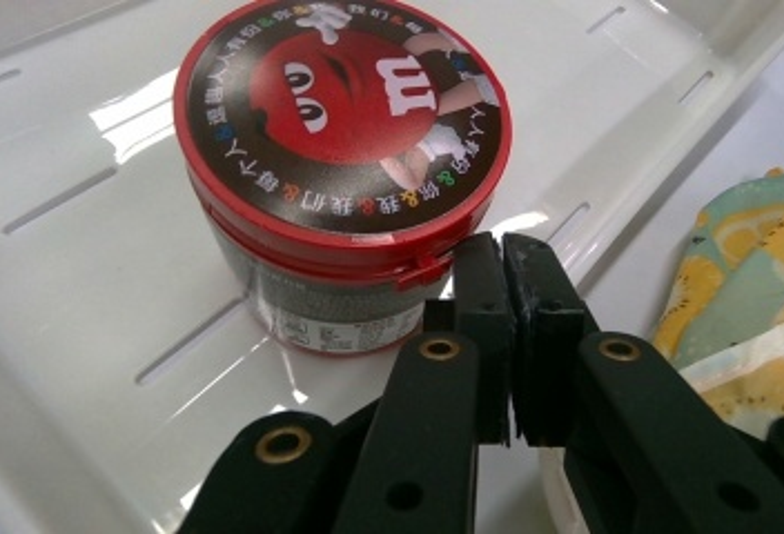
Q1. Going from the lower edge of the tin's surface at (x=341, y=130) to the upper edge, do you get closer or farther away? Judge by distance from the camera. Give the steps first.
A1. Normal (right, down, forward): [0.10, -0.36, -0.93]
Result: Farther away.

